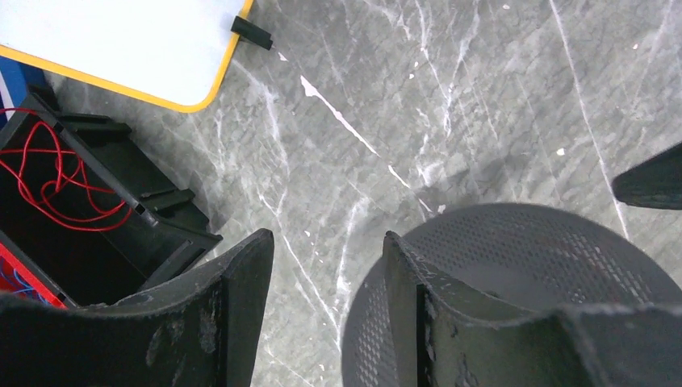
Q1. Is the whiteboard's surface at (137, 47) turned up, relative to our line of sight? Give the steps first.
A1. Normal (right, down, forward): x=0.66, y=0.45, z=-0.60
Result: Nope

